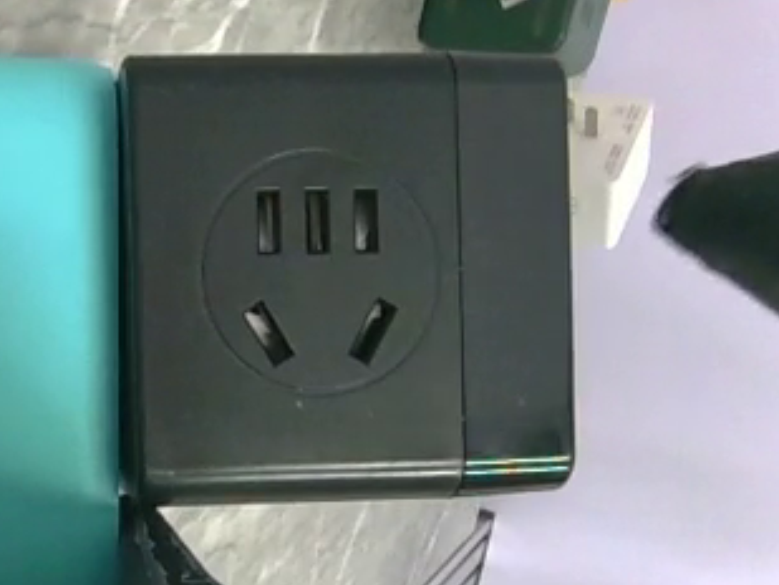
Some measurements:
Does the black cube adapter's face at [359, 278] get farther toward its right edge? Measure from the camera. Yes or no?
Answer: yes
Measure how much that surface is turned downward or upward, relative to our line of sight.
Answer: up by 9°
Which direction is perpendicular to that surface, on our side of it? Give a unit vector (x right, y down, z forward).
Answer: x=0.36, y=-0.13, z=-0.93
